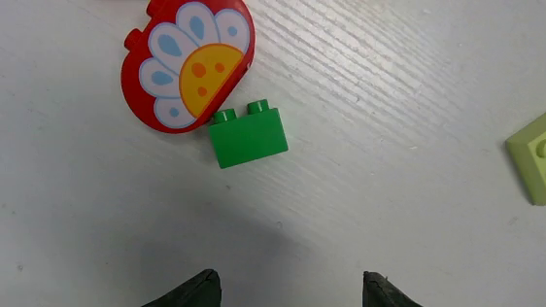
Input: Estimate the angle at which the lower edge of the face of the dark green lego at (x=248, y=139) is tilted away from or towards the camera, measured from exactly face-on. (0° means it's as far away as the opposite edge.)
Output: 4° away
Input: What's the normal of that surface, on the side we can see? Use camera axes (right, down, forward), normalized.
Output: x=0.12, y=0.11, z=-0.99
